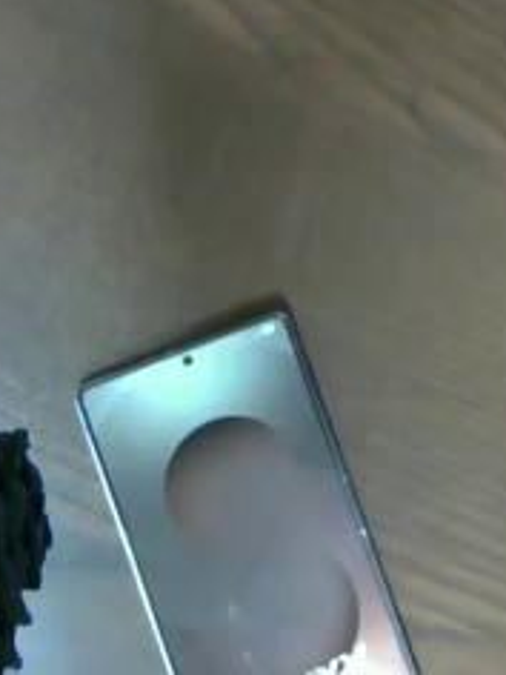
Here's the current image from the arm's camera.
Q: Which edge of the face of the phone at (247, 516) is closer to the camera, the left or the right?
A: left
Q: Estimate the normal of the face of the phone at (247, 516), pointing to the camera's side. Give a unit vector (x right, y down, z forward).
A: x=0.17, y=0.01, z=-0.98
